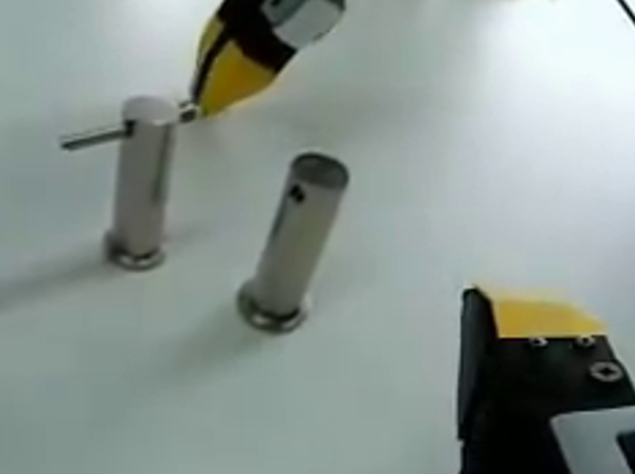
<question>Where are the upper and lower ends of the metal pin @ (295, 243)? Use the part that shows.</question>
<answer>(324, 155) and (262, 329)</answer>
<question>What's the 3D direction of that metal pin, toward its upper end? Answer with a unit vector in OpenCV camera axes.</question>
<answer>[0.26, -0.72, -0.65]</answer>
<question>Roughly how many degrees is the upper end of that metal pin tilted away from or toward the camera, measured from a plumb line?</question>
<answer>2° toward the camera</answer>
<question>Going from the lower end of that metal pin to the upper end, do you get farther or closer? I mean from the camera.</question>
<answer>closer</answer>
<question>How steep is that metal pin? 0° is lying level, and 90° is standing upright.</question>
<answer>88°</answer>
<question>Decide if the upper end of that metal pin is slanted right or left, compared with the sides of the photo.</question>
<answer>right</answer>
